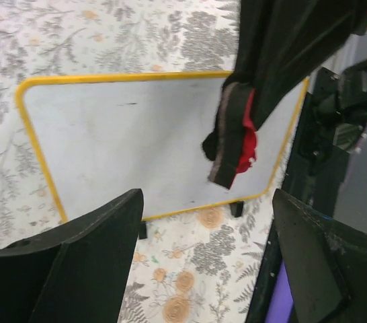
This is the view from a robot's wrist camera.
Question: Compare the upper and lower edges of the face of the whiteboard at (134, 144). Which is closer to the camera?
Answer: the upper edge

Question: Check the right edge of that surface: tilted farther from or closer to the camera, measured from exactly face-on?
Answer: farther from the camera

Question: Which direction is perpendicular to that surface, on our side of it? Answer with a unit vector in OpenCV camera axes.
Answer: (0.27, 0.63, -0.73)

